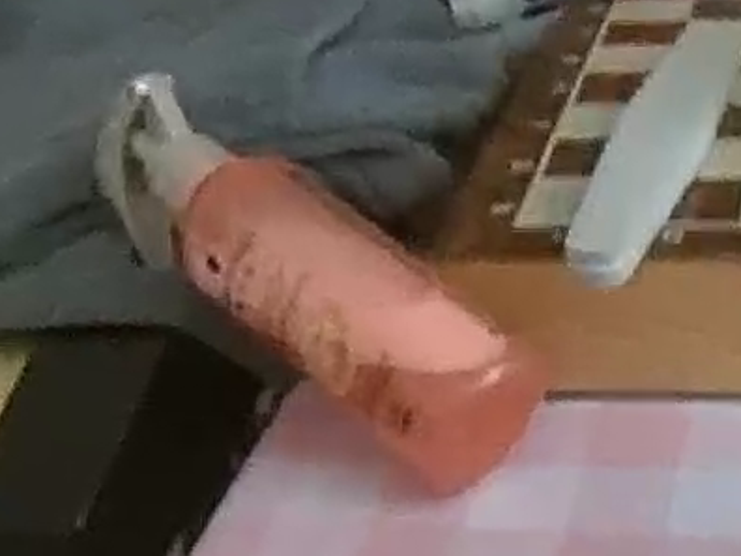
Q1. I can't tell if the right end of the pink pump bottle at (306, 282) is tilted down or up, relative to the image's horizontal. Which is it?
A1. Down

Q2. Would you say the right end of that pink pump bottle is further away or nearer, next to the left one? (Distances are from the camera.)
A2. Nearer

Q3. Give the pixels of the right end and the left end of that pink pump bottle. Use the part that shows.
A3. (516, 444) and (100, 121)

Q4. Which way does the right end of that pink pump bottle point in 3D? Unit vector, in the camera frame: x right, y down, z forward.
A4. x=0.67, y=0.50, z=-0.55

